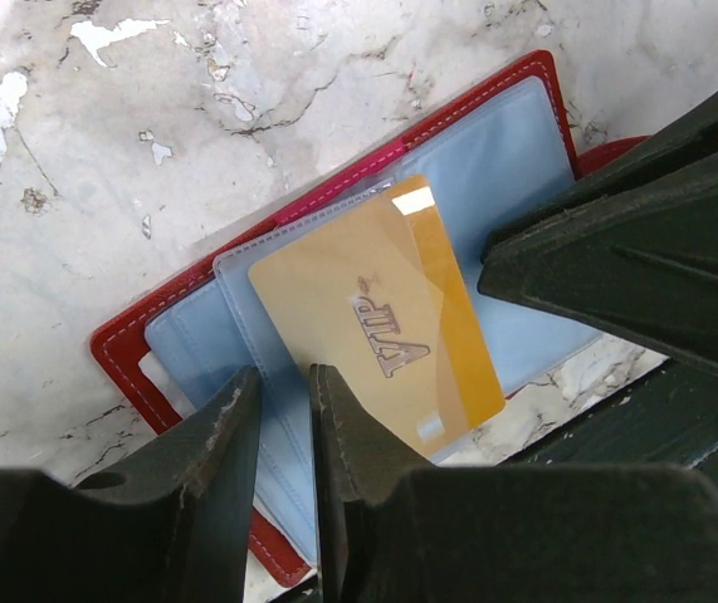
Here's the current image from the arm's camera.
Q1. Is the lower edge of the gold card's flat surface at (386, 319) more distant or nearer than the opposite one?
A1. More distant

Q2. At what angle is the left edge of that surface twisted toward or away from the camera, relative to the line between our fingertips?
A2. 16 deg toward

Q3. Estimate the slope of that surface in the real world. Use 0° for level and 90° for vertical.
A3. 9 deg

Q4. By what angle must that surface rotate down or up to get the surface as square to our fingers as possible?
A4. Turn it 34 deg down

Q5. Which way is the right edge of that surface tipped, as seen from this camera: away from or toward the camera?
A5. Away

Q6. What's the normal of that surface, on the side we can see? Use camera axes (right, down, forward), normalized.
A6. [0.36, 0.25, -0.90]

